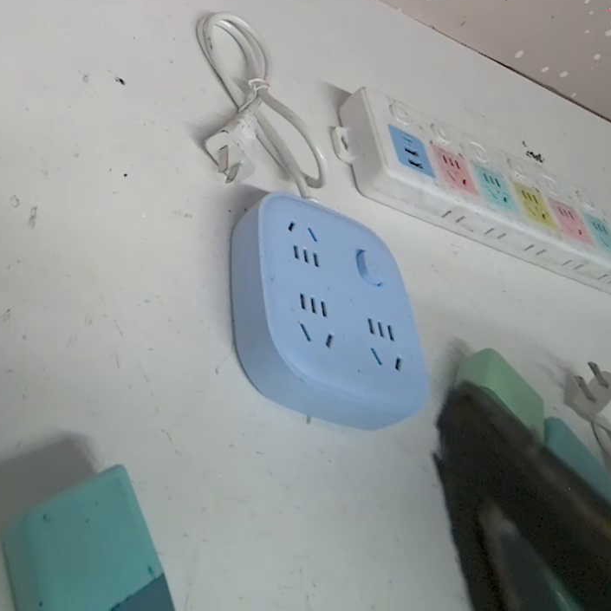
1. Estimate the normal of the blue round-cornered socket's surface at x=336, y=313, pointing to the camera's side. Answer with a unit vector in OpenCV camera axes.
[0.62, -0.41, -0.67]
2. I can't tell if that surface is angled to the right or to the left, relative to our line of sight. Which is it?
Right
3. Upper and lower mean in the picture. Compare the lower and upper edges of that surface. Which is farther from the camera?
Upper
